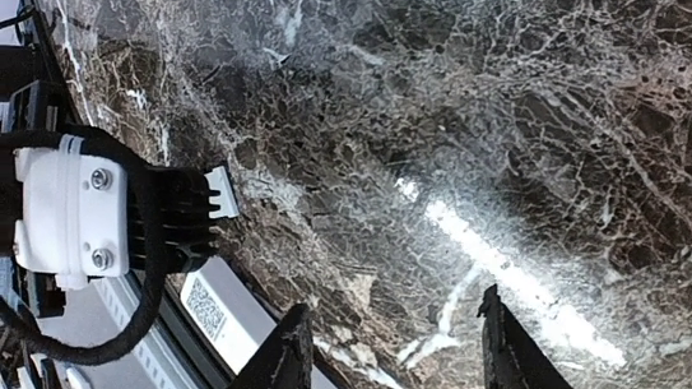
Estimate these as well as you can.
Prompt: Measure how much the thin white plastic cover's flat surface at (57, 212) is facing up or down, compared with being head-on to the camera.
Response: Down by 8 deg.

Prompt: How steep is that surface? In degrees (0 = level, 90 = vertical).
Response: 44 deg.

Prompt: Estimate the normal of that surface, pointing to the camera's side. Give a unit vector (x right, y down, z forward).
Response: (0.14, 0.09, -0.99)

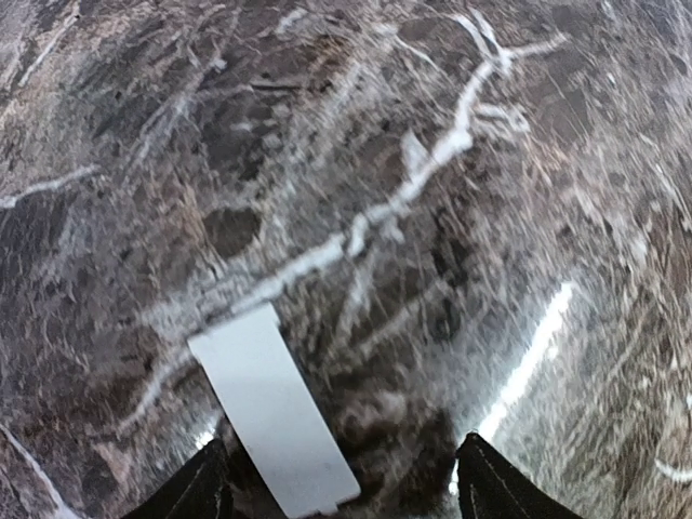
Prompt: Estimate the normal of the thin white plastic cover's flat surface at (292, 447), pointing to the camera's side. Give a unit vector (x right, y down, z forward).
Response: (0.09, -0.09, -0.99)

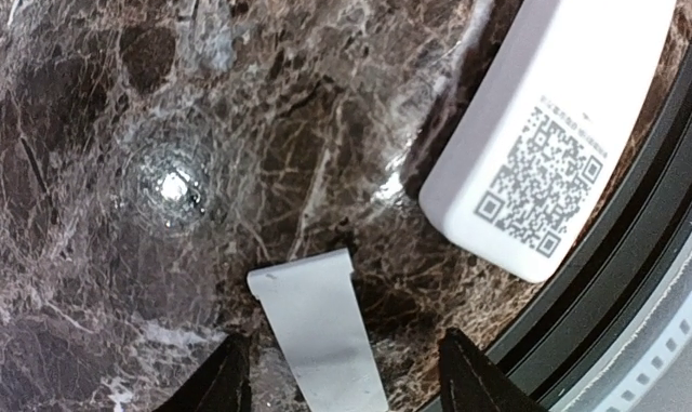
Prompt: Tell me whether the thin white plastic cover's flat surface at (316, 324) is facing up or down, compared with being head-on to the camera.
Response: Down.

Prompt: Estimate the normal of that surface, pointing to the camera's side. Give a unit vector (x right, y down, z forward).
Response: (0.13, 0.32, -0.94)

